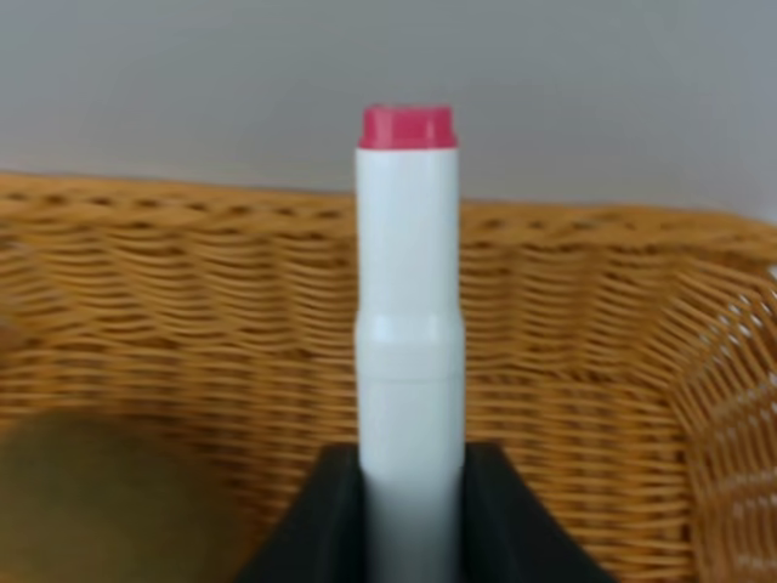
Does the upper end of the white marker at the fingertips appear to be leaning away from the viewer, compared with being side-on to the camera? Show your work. Ends: upper (x=411, y=105); lower (x=411, y=582)
Axis, lower to upper (right, down, forward): [-0.01, -0.98, -0.22]
Result: No
